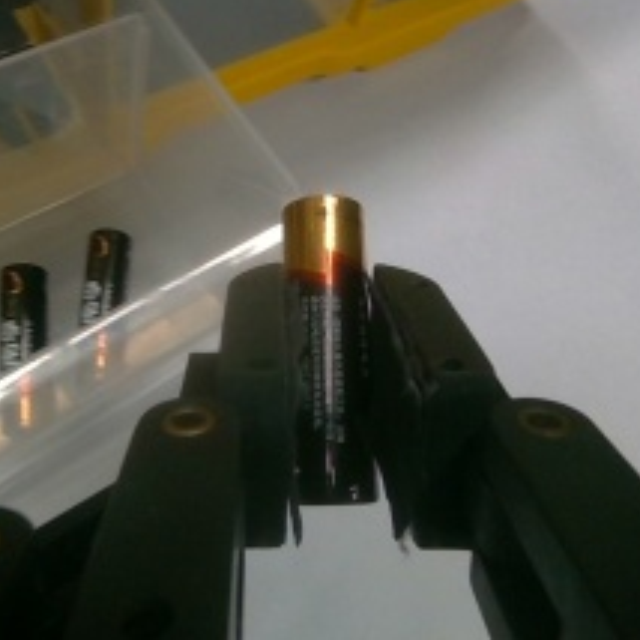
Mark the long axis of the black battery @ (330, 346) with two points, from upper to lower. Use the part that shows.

(325, 195) and (335, 504)

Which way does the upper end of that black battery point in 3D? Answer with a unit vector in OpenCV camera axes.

x=-0.03, y=-0.99, z=0.11

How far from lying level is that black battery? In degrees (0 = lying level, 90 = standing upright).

13 degrees

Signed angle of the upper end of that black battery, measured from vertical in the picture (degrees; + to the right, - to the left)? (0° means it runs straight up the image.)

-2

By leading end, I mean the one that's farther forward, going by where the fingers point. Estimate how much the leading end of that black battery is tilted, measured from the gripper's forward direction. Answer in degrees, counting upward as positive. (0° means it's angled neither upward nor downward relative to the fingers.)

63

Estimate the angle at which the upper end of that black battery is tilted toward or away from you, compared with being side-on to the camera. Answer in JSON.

{"direction": "away", "degrees": 4}

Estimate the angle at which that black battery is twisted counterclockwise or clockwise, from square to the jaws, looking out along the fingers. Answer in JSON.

{"direction": "CCW", "degrees": 1}

